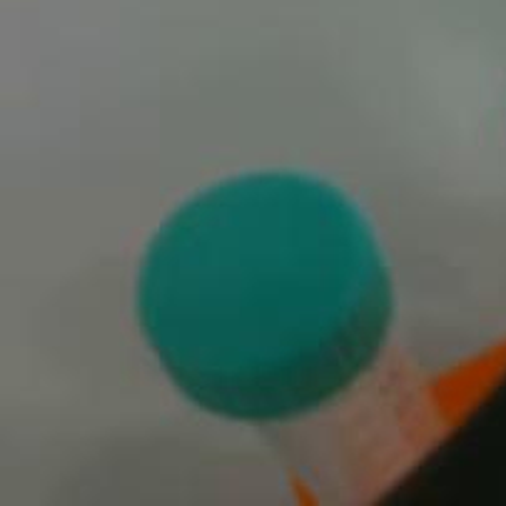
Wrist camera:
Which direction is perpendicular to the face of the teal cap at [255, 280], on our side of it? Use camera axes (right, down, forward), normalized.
(-0.28, -0.34, -0.90)

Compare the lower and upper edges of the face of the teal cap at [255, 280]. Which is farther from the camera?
The upper edge.

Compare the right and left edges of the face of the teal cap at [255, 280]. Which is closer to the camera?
The right edge.

